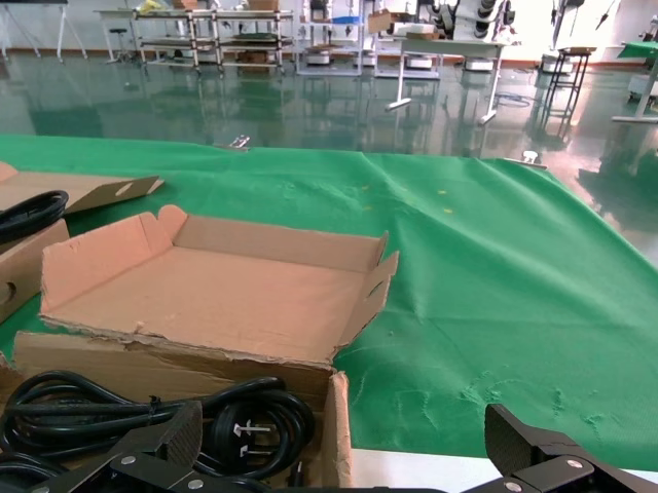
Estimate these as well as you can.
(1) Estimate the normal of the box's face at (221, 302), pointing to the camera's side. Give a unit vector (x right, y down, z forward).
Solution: [0.05, -0.94, -0.34]
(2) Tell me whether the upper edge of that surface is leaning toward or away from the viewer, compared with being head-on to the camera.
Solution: away
